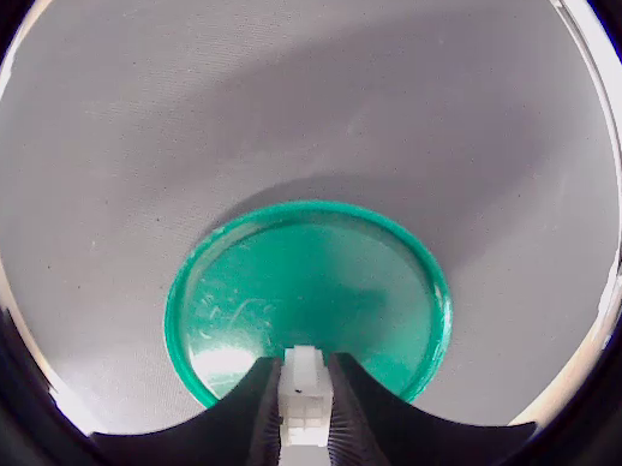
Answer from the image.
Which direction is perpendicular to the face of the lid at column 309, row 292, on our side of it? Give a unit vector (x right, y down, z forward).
(0.08, 0.10, -0.99)
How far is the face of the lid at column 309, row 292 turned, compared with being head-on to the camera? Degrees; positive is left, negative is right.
-5
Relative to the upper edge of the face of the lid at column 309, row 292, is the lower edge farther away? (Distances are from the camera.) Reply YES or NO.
YES
